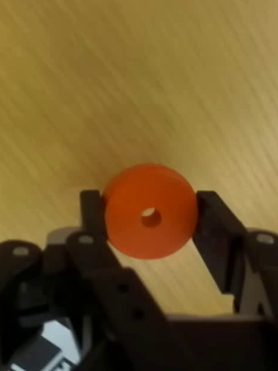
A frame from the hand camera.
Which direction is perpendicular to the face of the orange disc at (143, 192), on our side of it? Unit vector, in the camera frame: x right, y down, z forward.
[0.21, 0.28, -0.94]

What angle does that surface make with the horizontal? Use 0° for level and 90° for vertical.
5°.

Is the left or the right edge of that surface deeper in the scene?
Right.

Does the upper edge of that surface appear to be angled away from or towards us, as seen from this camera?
Towards.

